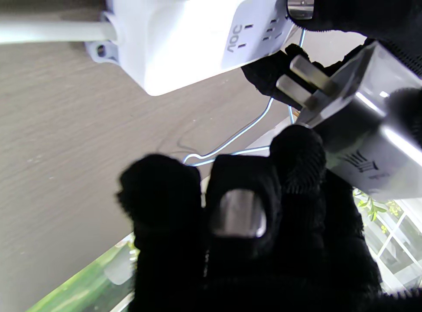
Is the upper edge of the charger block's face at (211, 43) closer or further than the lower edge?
Closer.

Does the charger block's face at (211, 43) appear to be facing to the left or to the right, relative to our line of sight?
Right.

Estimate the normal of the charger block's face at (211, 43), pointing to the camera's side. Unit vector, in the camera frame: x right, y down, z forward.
x=0.64, y=0.70, z=-0.31

